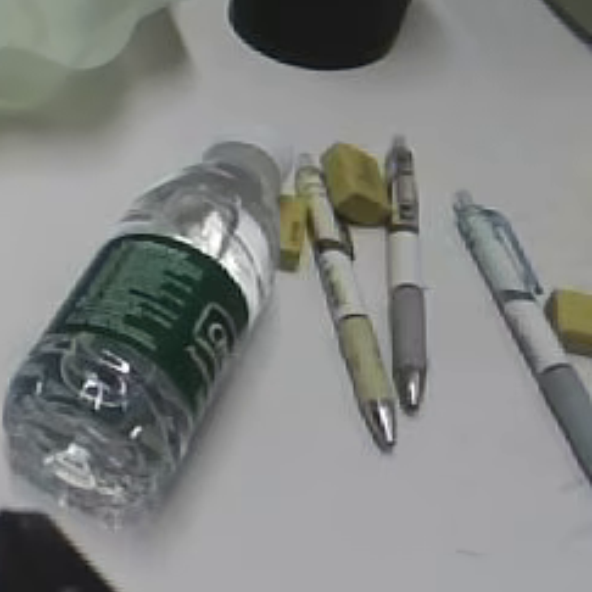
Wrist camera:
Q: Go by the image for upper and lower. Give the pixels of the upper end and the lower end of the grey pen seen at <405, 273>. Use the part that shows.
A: <400, 137> and <411, 410>
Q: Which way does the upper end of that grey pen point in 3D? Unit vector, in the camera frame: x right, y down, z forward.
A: x=0.03, y=-0.71, z=0.70
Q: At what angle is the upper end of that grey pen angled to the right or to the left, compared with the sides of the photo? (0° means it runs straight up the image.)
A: 2 degrees left.
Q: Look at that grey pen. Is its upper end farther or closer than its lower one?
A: Farther.
